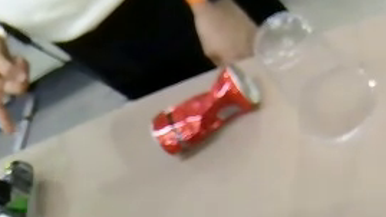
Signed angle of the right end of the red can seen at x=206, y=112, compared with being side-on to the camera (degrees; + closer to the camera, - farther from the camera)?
18

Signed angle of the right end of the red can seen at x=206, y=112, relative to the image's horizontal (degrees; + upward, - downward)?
33

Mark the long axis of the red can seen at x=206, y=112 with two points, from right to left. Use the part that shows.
x=253, y=82 and x=158, y=143

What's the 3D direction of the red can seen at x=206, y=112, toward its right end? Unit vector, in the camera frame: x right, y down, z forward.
(0.79, -0.53, -0.32)

